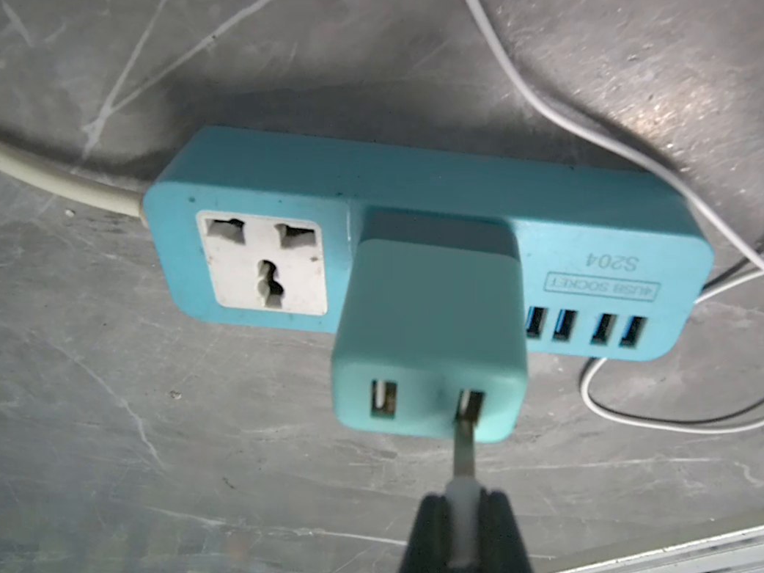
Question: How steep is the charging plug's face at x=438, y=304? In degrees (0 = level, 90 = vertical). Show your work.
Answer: Normal (right, down, forward): (0.01, -0.67, -0.74)
Up: (-0.14, 0.65, -0.75)
Result: 83°

